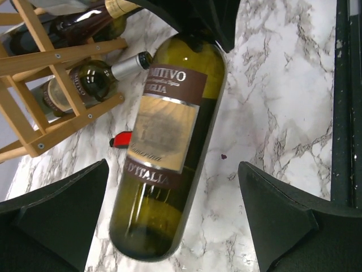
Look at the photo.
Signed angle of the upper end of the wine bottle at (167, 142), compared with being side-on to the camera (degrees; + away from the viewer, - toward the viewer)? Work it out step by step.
Ends: upper (194, 27); lower (140, 260)
Axis, lower to upper (right, down, forward): (0.23, -0.97, -0.04)
Result: -6
